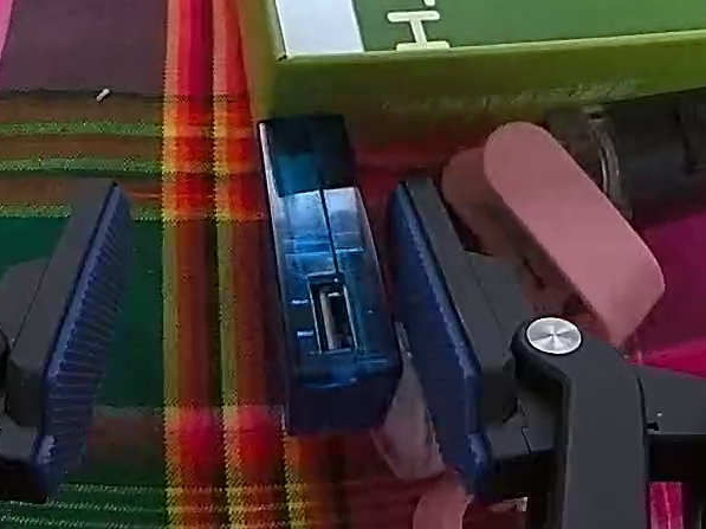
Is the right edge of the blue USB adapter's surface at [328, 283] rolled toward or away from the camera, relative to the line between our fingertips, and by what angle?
toward by 1°
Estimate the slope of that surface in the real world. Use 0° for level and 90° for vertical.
15°
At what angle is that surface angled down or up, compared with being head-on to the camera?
up by 29°
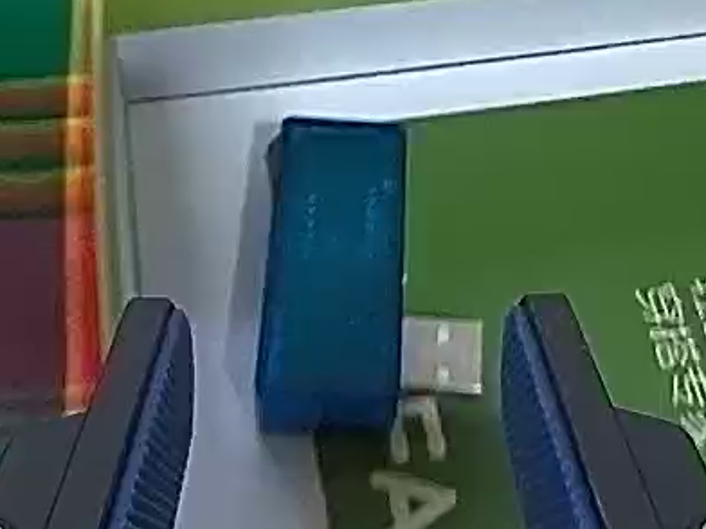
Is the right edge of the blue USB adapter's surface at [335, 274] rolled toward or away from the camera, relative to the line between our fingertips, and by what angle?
away by 3°
